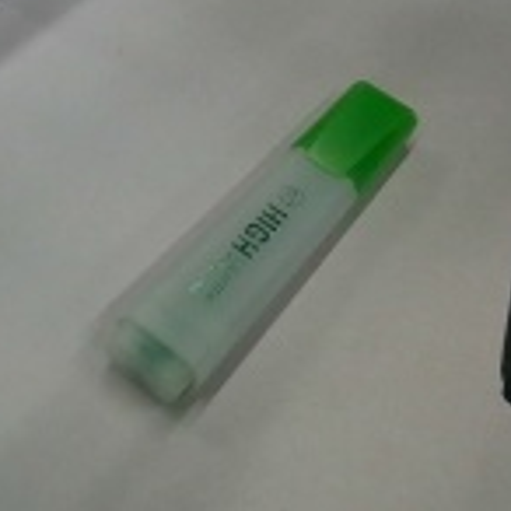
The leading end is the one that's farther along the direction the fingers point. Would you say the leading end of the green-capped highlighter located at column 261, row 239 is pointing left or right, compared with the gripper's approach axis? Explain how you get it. Ends: upper column 394, row 94; lower column 132, row 380
Axis, lower to upper (right, down, forward): x=0.56, y=-0.62, z=0.56
Fingers: x=-0.11, y=-0.36, z=0.93
Result: right
